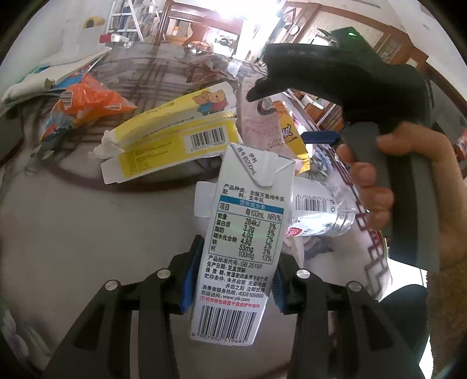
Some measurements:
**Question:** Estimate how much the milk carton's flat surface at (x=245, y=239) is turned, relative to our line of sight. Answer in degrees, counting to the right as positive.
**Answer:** 8

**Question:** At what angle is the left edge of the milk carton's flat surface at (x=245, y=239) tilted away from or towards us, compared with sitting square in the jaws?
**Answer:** 4° towards us

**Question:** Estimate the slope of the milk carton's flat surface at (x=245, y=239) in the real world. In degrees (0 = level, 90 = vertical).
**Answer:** 32°

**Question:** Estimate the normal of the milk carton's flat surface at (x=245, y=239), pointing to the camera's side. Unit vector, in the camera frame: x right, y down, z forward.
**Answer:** (0.08, -0.15, -0.99)

